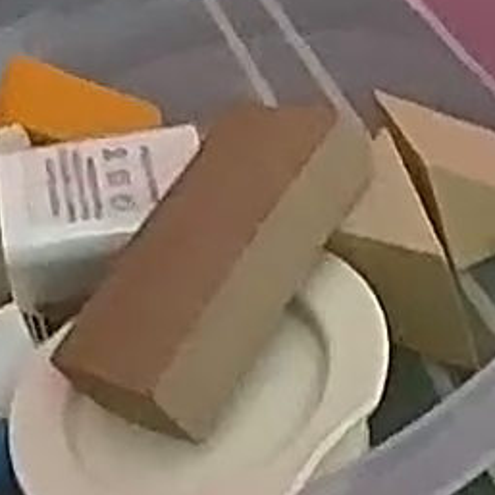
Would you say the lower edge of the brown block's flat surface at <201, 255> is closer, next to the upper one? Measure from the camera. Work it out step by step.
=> Normal (right, down, forward): (-0.46, -0.62, -0.64)
Result: Yes.
